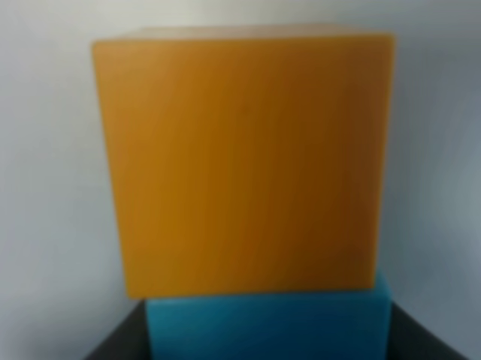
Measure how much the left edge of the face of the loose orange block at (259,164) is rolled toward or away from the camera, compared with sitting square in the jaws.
1° toward
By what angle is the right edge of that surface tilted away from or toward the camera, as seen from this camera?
4° away
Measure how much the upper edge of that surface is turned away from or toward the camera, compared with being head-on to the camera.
20° toward
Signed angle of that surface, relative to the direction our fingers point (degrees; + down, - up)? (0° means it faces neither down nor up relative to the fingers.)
0
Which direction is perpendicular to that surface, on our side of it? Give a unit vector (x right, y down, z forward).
[0.03, 0.38, -0.93]
